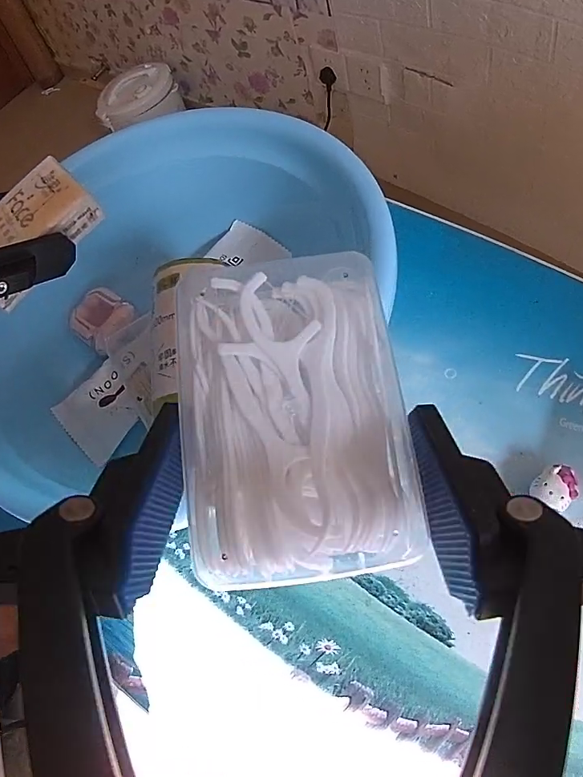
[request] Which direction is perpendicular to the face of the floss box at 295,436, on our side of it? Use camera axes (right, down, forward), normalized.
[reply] [-0.05, -0.26, -0.96]
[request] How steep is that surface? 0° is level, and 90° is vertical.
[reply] 12°.
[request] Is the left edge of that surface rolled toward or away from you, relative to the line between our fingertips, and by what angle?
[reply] Away from me by 3°.
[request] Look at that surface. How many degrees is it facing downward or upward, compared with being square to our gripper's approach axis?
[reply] Upward by 42°.
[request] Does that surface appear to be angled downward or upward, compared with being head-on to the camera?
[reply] Upward.
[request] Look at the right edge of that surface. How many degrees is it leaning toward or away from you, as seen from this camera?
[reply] Toward me by 3°.
